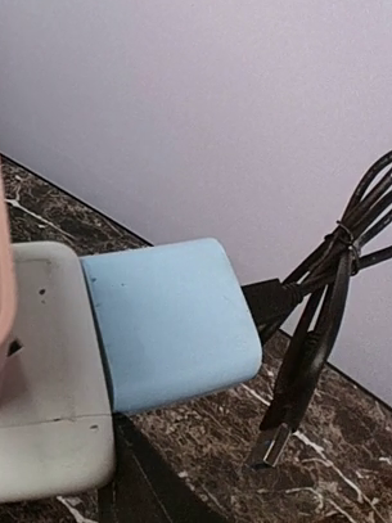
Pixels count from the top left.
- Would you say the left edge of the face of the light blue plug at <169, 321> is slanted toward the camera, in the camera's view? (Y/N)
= Y
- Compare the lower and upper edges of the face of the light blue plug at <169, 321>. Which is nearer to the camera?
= Lower
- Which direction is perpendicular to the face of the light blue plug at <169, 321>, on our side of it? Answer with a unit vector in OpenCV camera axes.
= [0.39, -0.51, -0.76]
